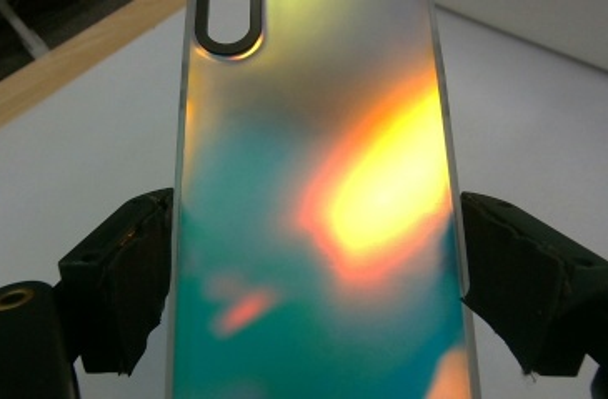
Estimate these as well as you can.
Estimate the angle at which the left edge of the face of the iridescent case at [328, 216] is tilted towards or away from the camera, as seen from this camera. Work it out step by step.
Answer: Normal (right, down, forward): [0.05, -0.17, -0.98]
Result: Towards the camera by 7 deg
